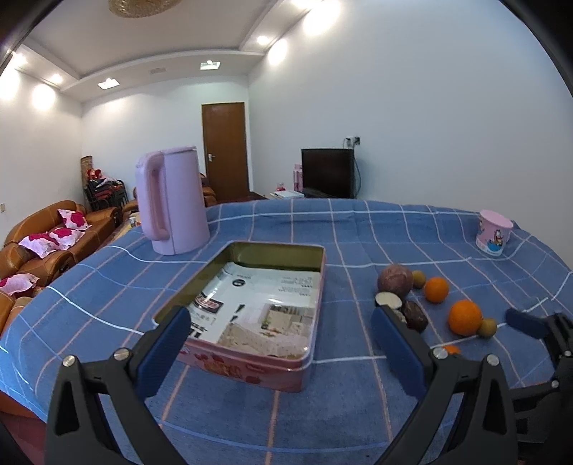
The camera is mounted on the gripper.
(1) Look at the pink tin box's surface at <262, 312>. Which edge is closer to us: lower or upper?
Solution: lower
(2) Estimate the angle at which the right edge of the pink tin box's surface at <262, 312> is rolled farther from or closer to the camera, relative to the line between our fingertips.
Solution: 2° closer
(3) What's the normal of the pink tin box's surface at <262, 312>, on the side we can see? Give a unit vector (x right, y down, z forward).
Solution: (-0.01, -0.93, -0.37)
